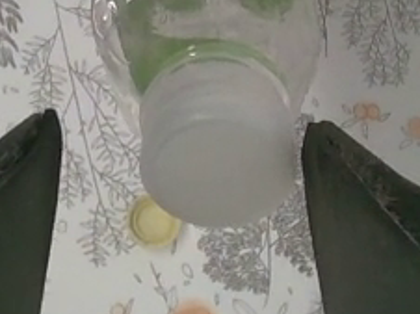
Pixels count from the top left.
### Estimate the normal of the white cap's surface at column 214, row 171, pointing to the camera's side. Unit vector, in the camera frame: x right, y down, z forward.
x=0.04, y=0.60, z=-0.80

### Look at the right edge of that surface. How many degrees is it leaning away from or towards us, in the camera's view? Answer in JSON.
{"direction": "away", "degrees": 3}

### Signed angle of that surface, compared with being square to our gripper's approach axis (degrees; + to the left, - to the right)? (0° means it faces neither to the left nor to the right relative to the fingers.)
-1

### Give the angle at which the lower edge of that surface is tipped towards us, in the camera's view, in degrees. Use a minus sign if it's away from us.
-38

